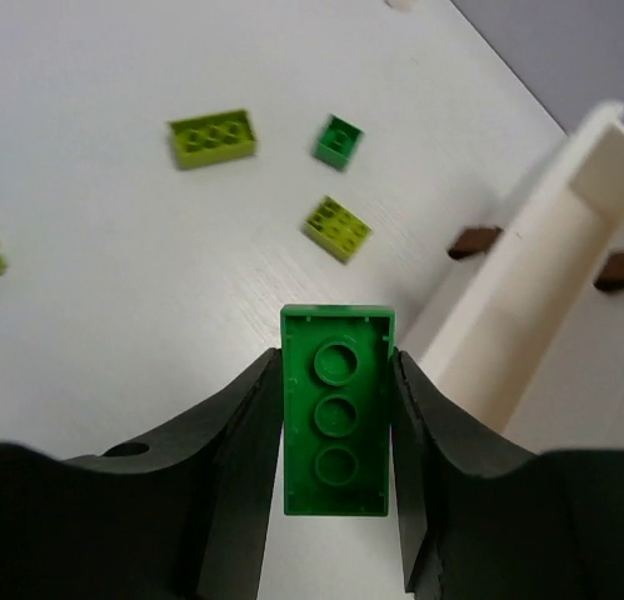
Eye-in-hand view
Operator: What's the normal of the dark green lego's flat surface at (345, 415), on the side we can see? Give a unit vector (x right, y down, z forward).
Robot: [-0.04, 0.08, -1.00]
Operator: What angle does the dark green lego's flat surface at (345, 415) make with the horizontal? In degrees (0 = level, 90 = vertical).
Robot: 20 degrees
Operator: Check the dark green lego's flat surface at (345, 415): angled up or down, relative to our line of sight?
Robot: down
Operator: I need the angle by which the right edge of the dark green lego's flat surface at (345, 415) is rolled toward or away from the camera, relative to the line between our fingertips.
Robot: 3 degrees away from the camera
